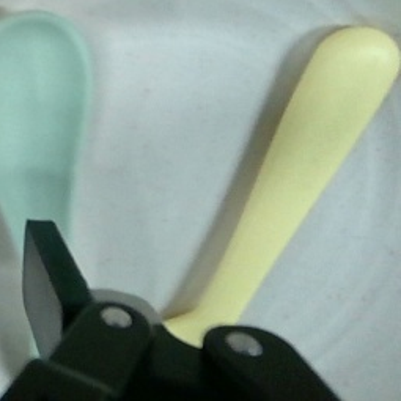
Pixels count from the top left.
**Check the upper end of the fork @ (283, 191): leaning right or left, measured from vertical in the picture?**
Right

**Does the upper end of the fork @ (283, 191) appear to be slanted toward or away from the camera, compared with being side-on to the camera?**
Toward

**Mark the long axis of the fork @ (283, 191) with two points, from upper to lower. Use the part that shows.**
(375, 29) and (194, 348)

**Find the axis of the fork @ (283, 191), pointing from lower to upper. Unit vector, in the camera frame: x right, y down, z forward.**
[0.44, -0.83, -0.33]

